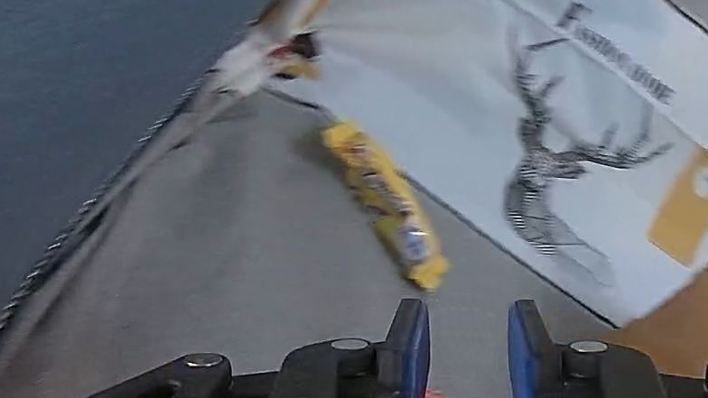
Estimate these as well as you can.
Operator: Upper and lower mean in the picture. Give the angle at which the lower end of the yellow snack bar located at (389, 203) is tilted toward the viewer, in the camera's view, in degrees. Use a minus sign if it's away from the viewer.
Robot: -2
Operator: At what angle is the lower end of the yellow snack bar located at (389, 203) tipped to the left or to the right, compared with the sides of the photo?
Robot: 31 degrees right
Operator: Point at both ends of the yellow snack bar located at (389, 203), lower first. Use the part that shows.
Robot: (439, 285) and (339, 120)
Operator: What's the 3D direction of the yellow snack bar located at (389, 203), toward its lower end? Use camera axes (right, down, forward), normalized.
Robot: x=0.52, y=0.86, z=0.00
